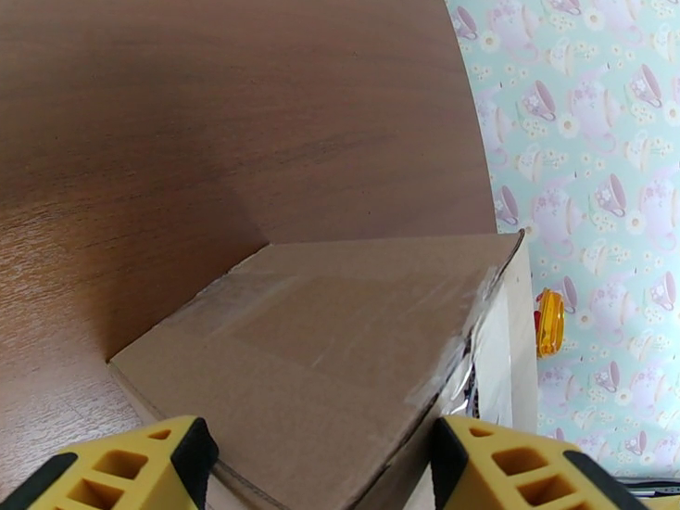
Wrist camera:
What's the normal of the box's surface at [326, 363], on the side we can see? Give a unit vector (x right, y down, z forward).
[-0.35, -0.86, -0.37]

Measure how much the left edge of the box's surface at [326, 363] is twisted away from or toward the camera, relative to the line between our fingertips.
away from the camera by 22°

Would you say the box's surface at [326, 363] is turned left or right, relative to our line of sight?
left

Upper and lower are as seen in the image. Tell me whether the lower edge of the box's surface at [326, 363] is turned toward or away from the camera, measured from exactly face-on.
toward the camera

